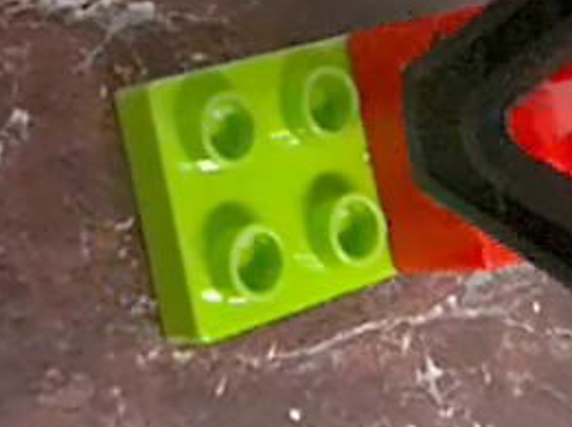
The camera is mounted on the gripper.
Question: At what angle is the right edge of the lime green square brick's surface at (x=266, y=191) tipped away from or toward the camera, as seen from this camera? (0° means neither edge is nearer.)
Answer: 27° away

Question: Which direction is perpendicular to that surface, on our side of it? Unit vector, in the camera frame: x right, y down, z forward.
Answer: (0.46, 0.00, -0.89)

